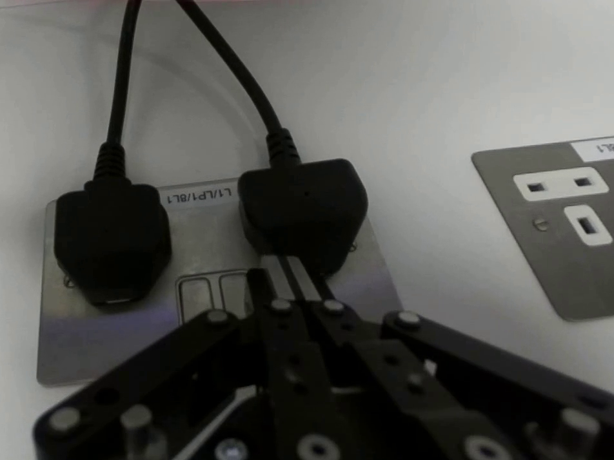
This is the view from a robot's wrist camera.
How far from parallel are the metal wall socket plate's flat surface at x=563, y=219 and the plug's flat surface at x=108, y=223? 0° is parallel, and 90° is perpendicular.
2 degrees
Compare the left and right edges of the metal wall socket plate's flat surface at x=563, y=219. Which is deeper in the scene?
Right
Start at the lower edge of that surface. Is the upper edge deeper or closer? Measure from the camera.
Deeper
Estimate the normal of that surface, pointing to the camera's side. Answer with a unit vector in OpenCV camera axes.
(0.17, -0.50, -0.85)
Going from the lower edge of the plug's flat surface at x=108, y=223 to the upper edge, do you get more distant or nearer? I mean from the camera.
More distant
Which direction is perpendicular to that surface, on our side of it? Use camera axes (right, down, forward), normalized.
(0.20, -0.53, -0.82)
